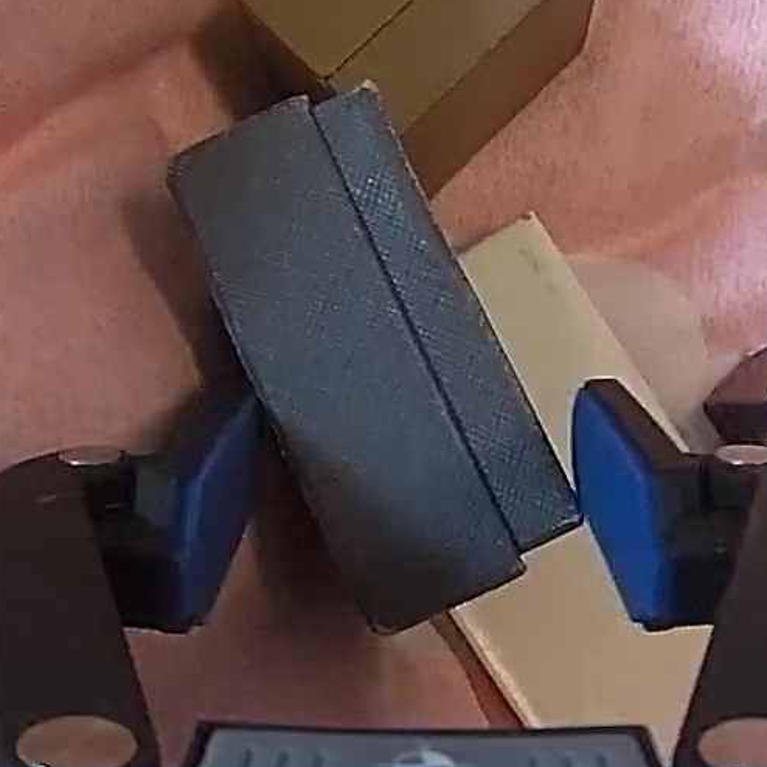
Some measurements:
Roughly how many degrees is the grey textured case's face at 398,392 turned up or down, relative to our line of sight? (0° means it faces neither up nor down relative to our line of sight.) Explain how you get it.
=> Normal (right, down, forward): [-0.15, -0.10, -0.98]
Result: up by 5°
